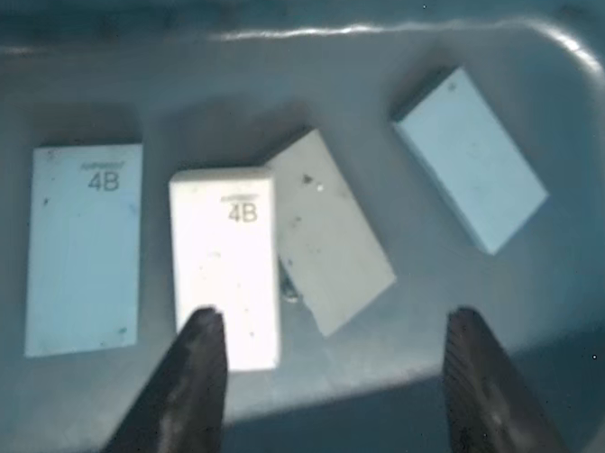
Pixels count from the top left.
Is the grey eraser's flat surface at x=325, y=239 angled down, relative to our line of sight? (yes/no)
Yes.

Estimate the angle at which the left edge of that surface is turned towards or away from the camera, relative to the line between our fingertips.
Towards by 16°.

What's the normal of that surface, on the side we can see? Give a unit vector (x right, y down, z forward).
[0.22, 0.25, -0.94]

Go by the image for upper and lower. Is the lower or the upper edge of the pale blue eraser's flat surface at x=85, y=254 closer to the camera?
Upper.

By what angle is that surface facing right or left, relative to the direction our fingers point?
Right by 21°.

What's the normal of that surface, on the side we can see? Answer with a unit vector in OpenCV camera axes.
[0.25, 0.24, -0.94]

